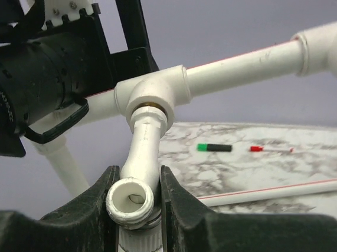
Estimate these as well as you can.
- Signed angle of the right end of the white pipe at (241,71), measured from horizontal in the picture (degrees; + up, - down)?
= 15
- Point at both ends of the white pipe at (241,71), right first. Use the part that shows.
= (303,54) and (189,85)
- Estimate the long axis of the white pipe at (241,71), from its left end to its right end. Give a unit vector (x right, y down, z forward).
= [0.94, -0.21, -0.25]
